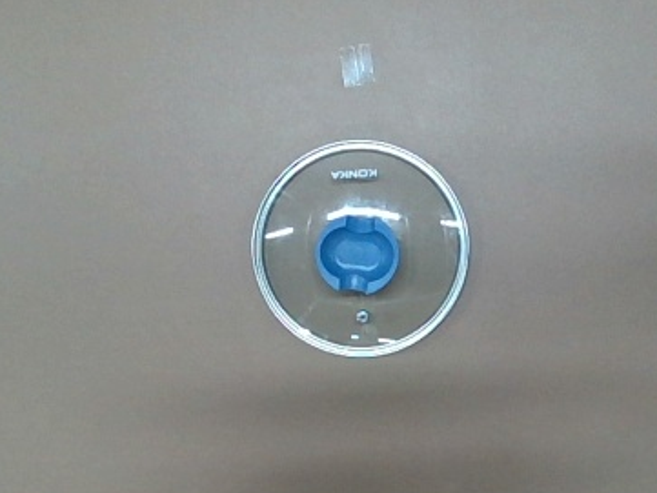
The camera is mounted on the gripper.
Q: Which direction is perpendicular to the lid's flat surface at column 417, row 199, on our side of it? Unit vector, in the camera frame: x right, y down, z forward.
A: (-0.10, 0.05, -0.99)
